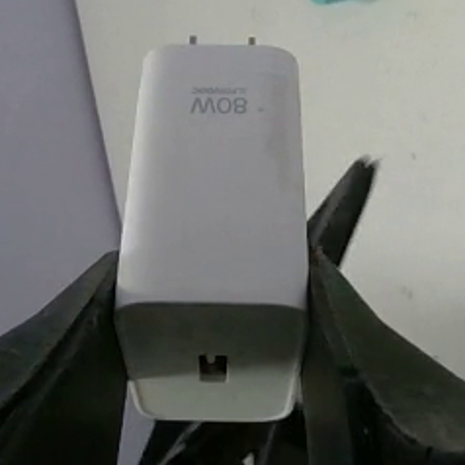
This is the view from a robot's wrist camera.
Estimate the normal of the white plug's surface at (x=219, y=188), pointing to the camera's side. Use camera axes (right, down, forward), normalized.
[-0.01, -0.58, -0.82]
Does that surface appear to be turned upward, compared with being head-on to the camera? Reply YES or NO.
YES
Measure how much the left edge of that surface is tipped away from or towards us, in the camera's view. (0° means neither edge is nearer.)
2 degrees away from us
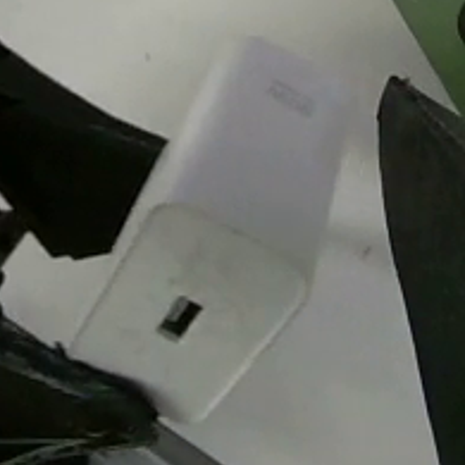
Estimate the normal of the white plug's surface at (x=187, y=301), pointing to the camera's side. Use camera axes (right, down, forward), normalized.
[-0.16, 0.62, -0.77]
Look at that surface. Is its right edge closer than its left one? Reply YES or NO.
YES
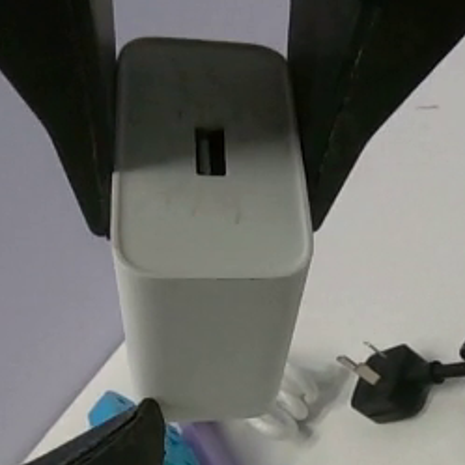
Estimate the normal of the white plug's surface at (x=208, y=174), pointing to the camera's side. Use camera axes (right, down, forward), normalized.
[0.06, -0.59, -0.80]
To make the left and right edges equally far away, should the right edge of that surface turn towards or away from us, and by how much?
turn it 3 degrees towards us
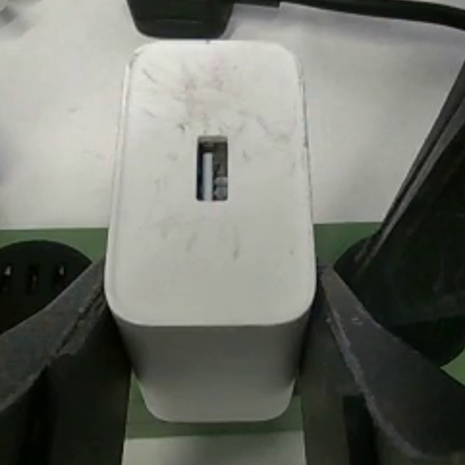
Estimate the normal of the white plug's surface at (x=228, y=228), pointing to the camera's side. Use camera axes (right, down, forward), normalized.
[0.02, -0.49, -0.87]
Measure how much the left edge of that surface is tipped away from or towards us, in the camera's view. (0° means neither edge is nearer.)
1 degree towards us
